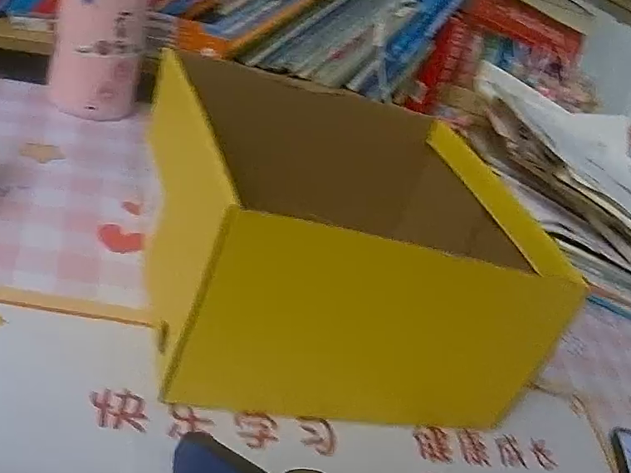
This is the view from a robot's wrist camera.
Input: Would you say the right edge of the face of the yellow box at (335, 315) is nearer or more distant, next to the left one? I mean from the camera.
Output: more distant
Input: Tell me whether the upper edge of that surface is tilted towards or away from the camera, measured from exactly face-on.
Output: towards the camera
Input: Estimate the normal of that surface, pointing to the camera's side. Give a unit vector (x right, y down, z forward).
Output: (0.28, 0.57, -0.77)
